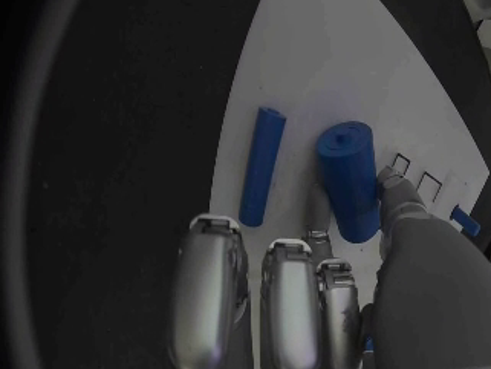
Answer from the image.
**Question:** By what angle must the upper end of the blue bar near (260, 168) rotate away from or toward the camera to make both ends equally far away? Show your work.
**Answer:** Ends: upper (274, 110); lower (249, 226)
Axis, lower to upper (right, down, forward): x=0.20, y=-0.91, z=-0.36
Result: Turn it away from the camera by 18 deg

